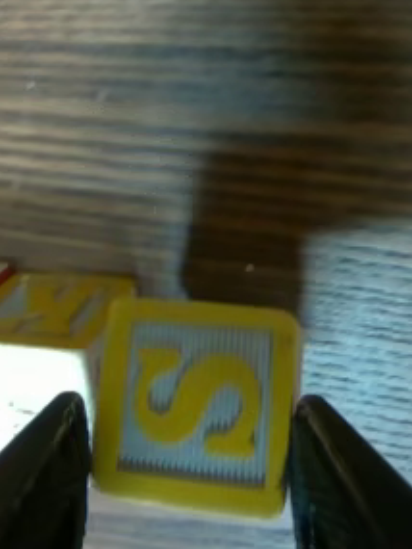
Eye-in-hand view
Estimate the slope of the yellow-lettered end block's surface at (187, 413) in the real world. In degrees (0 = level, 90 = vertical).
34°
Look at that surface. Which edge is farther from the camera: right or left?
the left edge
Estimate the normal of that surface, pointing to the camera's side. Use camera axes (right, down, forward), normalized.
x=-0.15, y=-0.13, z=-0.98
